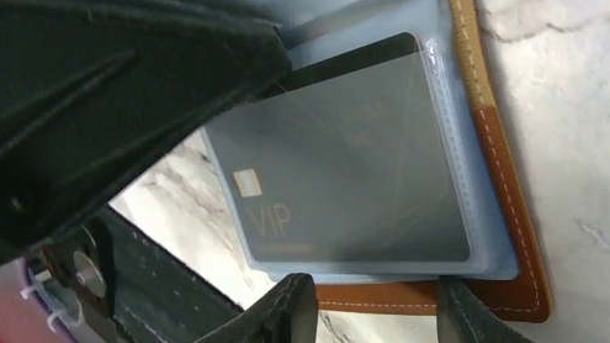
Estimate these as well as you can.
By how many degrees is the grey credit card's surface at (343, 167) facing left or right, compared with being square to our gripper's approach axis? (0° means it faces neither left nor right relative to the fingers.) 36 degrees left
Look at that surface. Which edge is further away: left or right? Left
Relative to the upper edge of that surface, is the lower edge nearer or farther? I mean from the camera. Farther
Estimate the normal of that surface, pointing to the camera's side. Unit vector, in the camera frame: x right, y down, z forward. x=-0.68, y=0.33, z=-0.66
